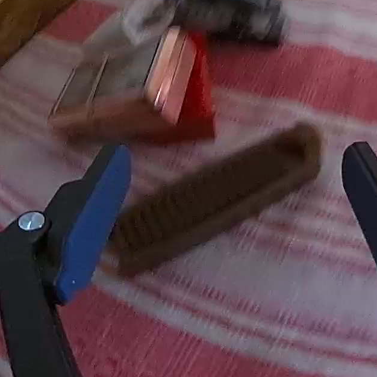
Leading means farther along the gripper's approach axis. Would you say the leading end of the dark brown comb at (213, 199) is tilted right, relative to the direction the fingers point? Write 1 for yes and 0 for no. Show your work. Ends: right (323, 135); left (99, 255)
Axis, left to right (right, down, forward): [0.88, -0.47, 0.09]
Fingers: [0.11, -0.59, 0.80]
Result: 1
